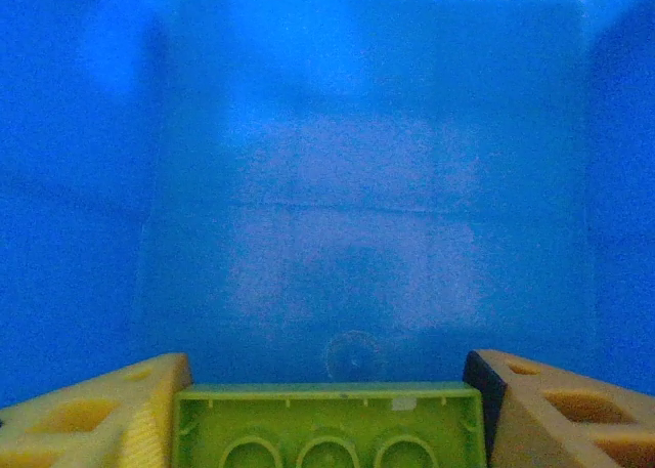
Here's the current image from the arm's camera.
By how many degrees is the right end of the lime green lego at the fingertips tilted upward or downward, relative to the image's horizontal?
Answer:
1° up
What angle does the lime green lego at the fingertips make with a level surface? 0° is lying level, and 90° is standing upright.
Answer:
3°
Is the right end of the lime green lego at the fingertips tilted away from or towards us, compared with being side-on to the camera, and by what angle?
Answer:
0°
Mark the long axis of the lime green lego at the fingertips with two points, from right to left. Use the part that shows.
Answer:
x=484, y=420 and x=170, y=424
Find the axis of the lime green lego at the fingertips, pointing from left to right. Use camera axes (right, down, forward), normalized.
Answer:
(1.00, -0.01, 0.01)
